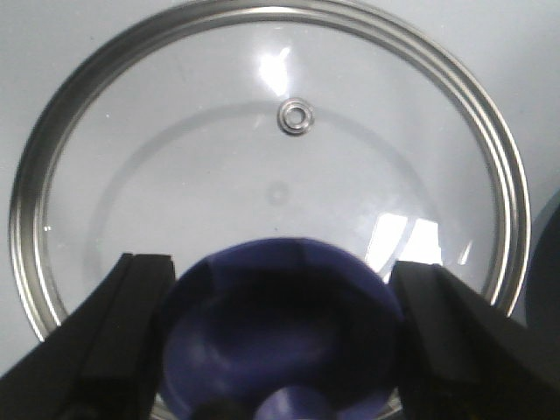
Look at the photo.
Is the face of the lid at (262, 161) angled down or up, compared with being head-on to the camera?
Down
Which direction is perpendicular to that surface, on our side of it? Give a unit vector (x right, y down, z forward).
(0.03, 0.30, -0.95)
